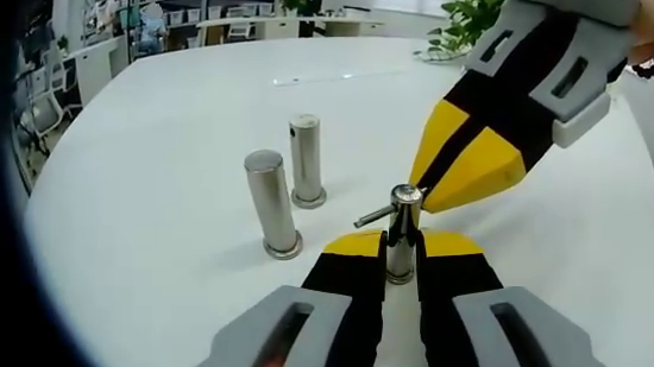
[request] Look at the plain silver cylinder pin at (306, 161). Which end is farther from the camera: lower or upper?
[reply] lower
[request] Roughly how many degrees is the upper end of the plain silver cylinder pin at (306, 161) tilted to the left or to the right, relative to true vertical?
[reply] 0°
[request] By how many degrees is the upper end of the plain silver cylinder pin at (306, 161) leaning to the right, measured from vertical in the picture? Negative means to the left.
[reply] -4
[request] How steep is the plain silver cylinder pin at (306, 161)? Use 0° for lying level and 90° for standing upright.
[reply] 89°
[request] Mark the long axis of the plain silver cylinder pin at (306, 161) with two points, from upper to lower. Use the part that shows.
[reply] (303, 114) and (311, 208)
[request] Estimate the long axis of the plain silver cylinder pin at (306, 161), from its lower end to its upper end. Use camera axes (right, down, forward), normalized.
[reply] (-0.02, -0.76, -0.65)
